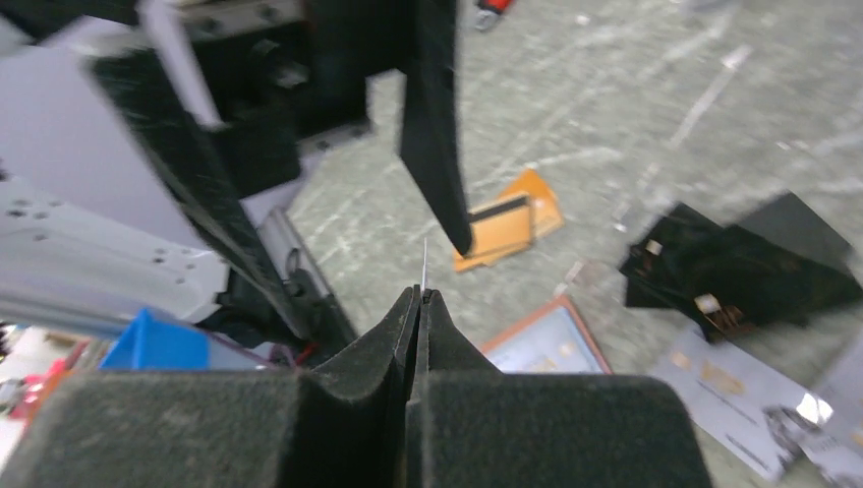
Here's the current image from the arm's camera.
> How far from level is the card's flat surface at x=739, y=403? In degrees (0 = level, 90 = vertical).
0 deg
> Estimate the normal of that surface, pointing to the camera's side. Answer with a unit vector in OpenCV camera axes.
(-0.64, -0.36, -0.68)
